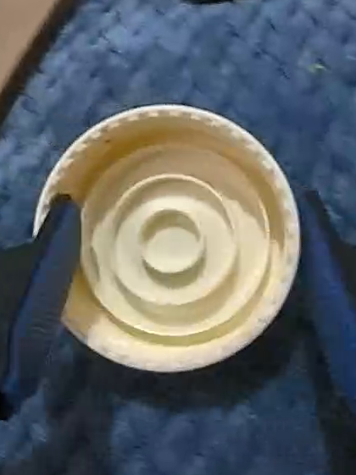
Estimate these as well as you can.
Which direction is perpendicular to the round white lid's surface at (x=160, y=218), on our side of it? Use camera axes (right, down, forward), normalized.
x=-0.12, y=-0.11, z=-0.99
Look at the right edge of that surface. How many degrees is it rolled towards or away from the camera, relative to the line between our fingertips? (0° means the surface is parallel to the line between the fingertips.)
7° towards
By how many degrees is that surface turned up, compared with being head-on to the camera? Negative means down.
9
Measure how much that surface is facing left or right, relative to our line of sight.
9° left
